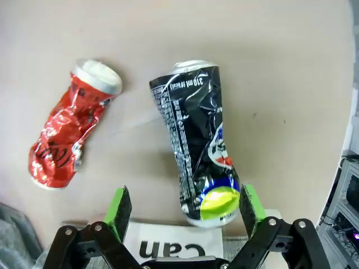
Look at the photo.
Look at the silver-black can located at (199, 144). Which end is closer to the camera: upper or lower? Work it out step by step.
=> Ends: lower (216, 227); upper (181, 62)
Axis, upper to lower (right, down, forward): (0.23, 0.93, 0.28)
Result: Upper
